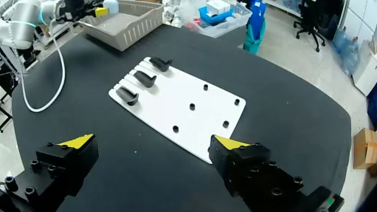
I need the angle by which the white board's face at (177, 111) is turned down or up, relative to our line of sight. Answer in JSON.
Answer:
{"direction": "up", "degrees": 29}
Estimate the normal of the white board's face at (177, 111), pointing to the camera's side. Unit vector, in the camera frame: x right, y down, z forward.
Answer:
x=-0.01, y=-0.51, z=-0.86
